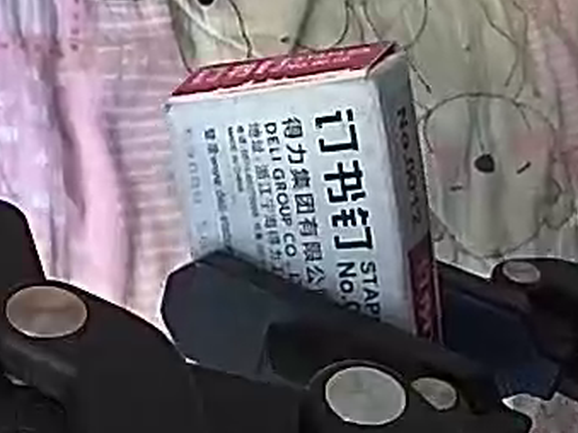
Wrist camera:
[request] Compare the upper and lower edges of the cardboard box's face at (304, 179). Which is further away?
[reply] lower
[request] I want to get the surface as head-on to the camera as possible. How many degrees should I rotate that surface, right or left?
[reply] turn it 26 degrees right
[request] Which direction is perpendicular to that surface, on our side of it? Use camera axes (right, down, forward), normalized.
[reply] [-0.43, 0.32, -0.84]
